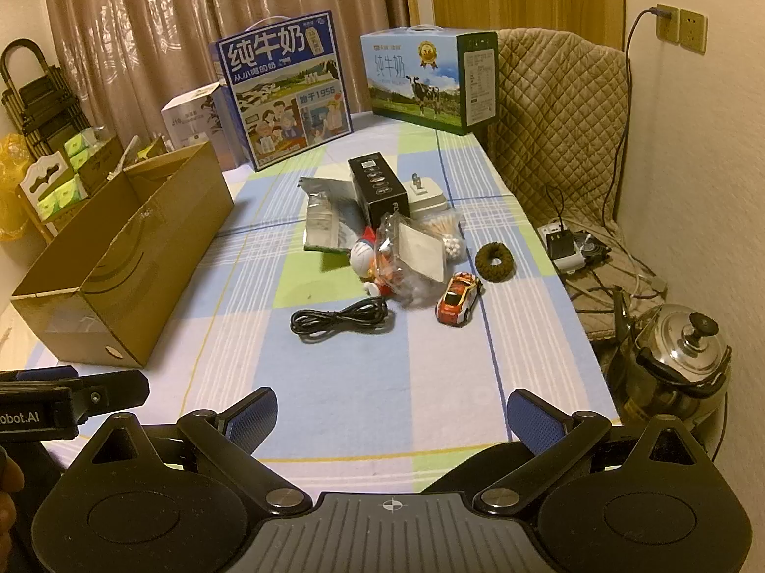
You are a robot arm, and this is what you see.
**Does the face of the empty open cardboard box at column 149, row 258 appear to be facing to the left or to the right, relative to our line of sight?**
right

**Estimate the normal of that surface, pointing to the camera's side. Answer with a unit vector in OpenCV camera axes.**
x=0.99, y=-0.04, z=-0.13

